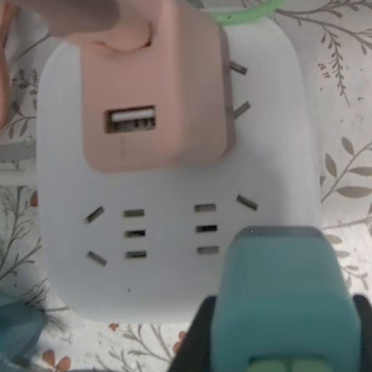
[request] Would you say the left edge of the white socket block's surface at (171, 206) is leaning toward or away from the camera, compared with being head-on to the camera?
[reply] Away.
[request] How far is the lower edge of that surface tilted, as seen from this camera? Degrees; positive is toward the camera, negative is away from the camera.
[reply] -10
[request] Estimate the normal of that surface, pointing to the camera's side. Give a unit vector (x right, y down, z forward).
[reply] x=-0.34, y=0.13, z=-0.93
